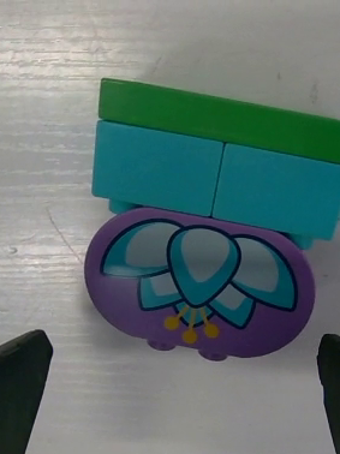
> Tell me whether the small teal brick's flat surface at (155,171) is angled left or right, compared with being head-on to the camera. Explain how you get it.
Normal (right, down, forward): (-0.13, 0.21, -0.97)
Result: left
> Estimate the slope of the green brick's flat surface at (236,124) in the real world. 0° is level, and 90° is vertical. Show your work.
Normal (right, down, forward): (-0.13, 0.21, -0.97)
Up: (-0.14, 0.25, -0.96)
Result: 2 degrees
